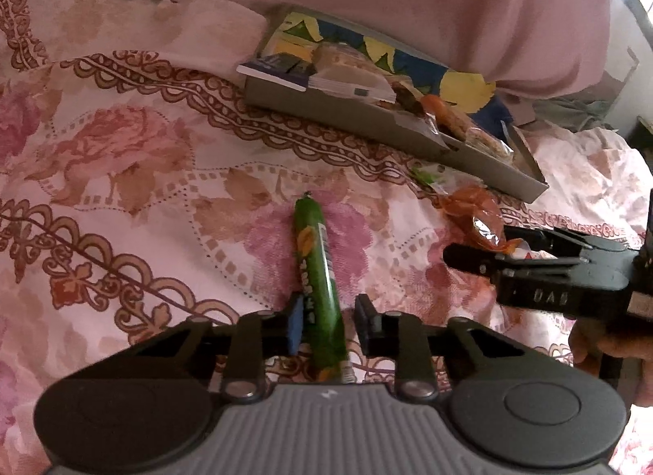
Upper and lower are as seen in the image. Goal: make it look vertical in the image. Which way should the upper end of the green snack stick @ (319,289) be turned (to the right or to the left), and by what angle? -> turn it to the right by 9 degrees
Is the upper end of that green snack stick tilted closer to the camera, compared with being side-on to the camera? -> no
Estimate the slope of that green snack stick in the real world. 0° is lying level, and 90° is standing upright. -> 5 degrees
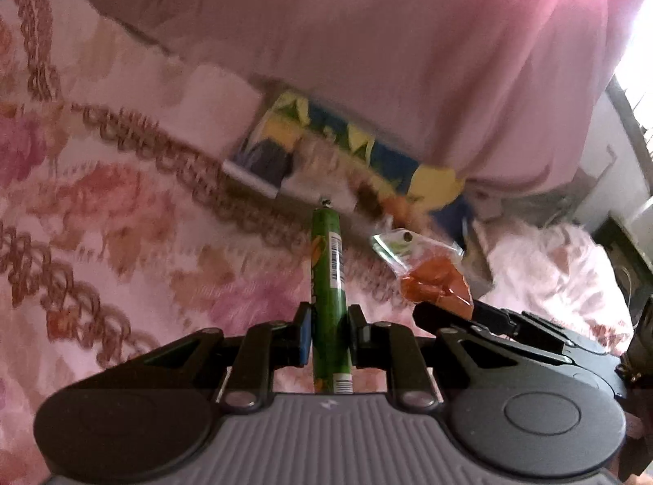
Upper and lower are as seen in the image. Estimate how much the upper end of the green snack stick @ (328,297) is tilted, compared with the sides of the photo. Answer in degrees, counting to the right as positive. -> -3
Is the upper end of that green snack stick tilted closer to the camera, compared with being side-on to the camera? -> no
